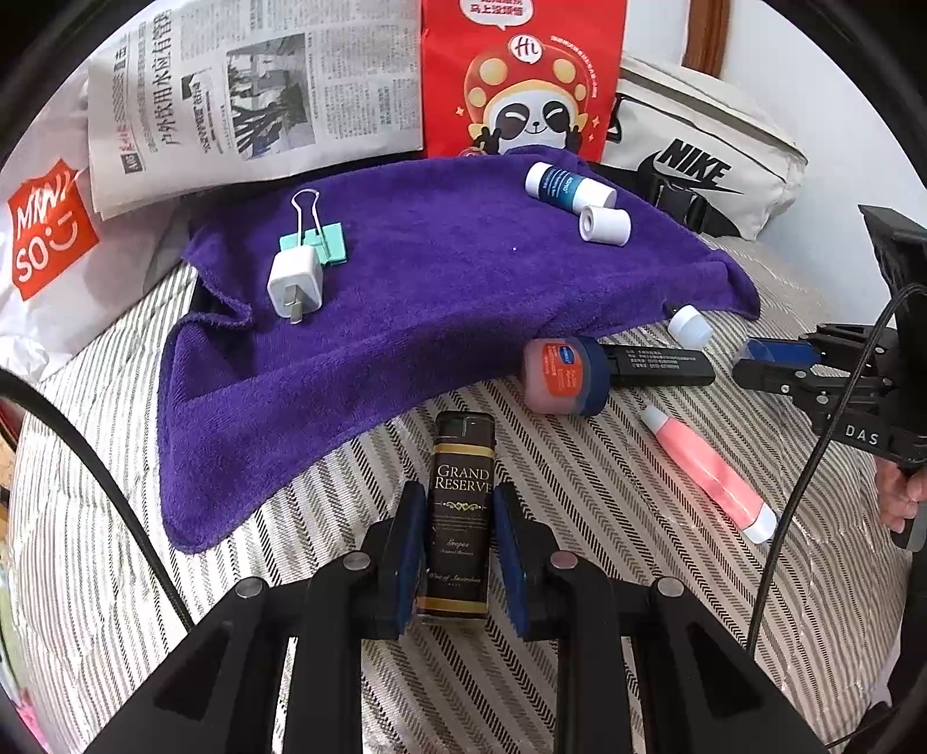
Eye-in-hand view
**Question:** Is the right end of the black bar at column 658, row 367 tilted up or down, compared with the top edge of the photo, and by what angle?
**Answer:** 4° down

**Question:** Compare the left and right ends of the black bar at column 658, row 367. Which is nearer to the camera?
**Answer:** left

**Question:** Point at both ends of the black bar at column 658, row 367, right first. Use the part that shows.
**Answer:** column 716, row 372 and column 599, row 363

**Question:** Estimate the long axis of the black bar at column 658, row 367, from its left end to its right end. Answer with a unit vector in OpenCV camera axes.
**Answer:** [1.00, 0.02, 0.07]

